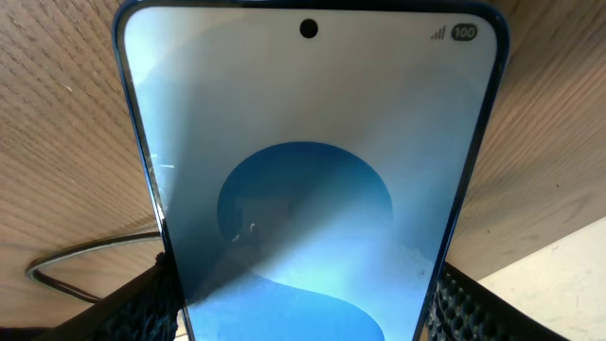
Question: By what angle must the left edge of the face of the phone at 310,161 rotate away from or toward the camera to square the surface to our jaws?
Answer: Turn it toward the camera by 1 degree.

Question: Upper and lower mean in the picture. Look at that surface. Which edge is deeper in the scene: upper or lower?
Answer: Lower.

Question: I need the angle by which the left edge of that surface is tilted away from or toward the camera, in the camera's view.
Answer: Away by 1 degree.

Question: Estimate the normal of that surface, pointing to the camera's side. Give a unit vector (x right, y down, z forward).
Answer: (-0.03, 0.43, -0.90)

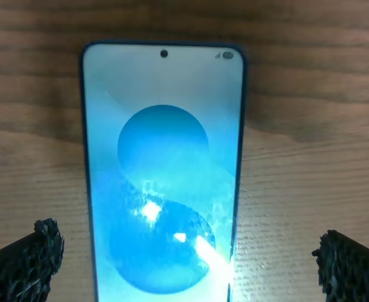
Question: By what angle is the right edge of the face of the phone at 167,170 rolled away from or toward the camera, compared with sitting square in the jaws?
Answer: Away by 3 degrees.

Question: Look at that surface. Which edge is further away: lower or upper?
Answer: Lower.

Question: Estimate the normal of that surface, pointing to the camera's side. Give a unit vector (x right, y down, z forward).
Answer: (0.03, 0.23, -0.97)

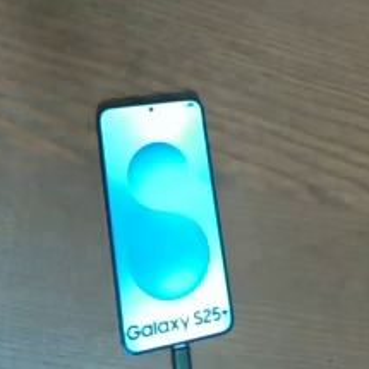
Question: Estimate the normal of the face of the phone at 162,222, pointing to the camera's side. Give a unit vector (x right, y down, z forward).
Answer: (0.27, -0.01, -0.96)

